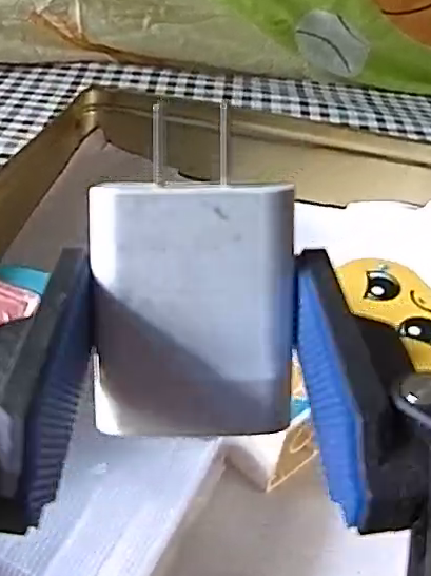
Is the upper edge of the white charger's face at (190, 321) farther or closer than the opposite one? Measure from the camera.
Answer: Closer.
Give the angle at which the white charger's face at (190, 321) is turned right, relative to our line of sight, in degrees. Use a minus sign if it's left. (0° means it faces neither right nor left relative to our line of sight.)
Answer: -2
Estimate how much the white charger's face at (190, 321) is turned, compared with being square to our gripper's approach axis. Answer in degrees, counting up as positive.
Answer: 18
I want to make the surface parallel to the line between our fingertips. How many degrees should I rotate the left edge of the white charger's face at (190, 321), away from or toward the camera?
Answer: Turn it toward the camera by 3 degrees.
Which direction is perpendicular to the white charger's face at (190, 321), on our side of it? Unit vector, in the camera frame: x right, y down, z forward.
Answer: (0.00, 0.24, -0.97)
